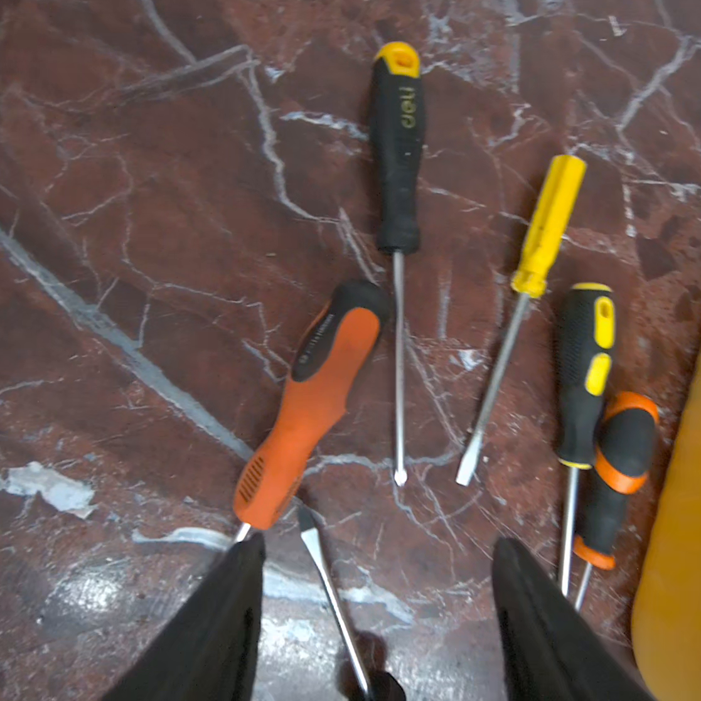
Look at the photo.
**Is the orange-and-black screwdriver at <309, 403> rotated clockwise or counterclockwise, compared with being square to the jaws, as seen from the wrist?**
Clockwise.

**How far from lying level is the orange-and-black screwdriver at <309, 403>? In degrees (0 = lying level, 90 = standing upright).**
8°.

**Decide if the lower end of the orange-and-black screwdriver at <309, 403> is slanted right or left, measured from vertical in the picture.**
Left.

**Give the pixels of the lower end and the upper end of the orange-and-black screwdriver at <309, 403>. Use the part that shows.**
<241, 543> and <368, 281>

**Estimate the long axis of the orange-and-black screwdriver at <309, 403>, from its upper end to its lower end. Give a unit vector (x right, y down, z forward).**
x=-0.46, y=0.89, z=0.05

